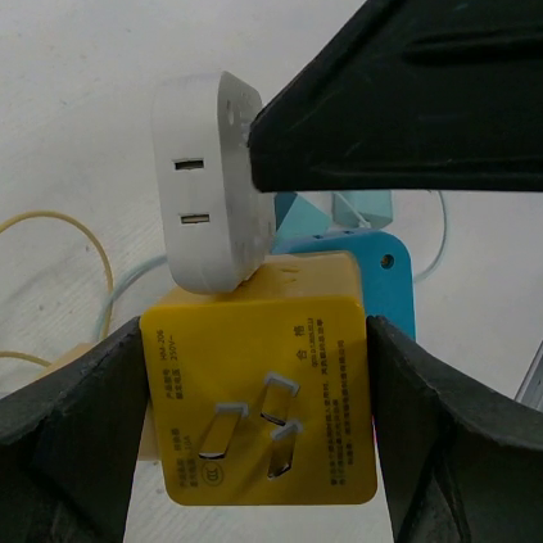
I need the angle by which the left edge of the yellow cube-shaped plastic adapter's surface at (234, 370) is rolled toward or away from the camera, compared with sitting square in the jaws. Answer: Away by 6 deg
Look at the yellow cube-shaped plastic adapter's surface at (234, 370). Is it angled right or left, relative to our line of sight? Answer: Left
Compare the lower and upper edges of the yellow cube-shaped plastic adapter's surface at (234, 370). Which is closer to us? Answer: Upper
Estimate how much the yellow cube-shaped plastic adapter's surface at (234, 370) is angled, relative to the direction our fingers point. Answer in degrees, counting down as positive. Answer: -41
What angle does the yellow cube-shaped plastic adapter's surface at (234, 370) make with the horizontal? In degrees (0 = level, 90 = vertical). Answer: 39 deg
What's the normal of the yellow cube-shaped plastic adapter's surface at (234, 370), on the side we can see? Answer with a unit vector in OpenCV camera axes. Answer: x=-0.12, y=0.19, z=-0.97
